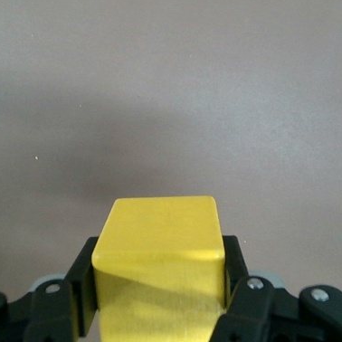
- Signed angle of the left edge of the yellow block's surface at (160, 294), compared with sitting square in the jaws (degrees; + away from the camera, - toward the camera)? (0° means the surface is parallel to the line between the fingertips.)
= 1
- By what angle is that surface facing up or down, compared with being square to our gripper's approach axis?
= 3 degrees down
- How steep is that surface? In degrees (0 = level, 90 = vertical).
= 9 degrees
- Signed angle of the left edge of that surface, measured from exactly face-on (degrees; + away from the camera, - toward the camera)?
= 4
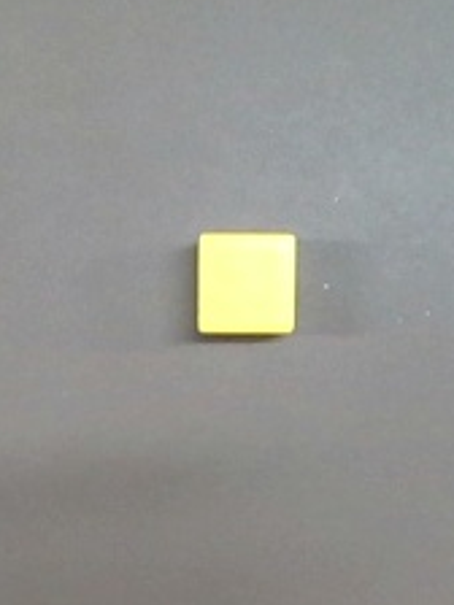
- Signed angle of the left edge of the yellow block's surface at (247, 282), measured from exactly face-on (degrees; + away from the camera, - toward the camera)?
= 1
